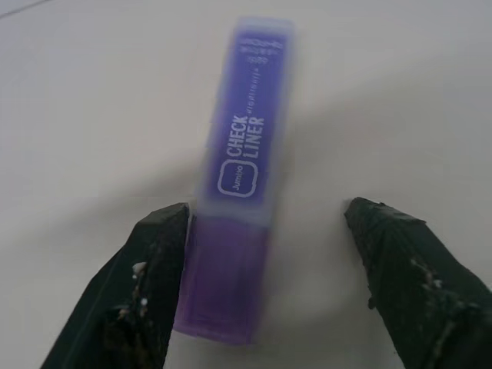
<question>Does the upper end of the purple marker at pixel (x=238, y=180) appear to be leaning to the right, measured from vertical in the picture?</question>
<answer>yes</answer>
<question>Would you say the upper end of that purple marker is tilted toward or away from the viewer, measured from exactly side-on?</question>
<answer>away from the viewer</answer>
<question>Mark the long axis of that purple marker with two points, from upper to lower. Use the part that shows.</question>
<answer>(x=262, y=16) and (x=215, y=341)</answer>
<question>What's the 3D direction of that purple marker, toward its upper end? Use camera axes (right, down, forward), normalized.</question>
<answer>(0.13, -0.96, 0.23)</answer>
